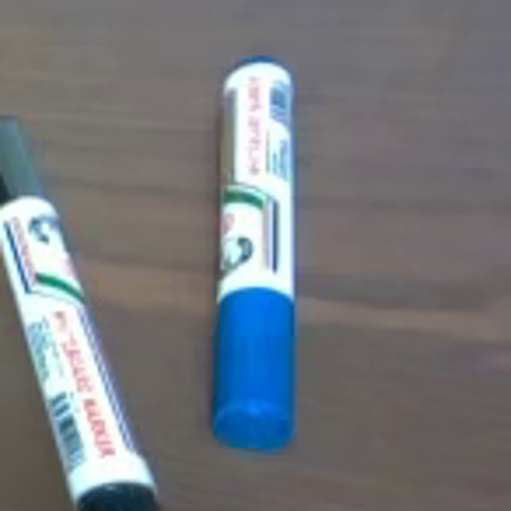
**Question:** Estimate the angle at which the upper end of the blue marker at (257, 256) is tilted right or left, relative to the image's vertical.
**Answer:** 0 degrees

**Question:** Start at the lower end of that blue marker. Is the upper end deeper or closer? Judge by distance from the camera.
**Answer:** Deeper

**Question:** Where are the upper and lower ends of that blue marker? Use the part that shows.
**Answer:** (256, 60) and (257, 449)

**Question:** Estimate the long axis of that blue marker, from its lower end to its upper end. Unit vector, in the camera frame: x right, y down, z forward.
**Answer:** x=-0.01, y=-0.68, z=0.73

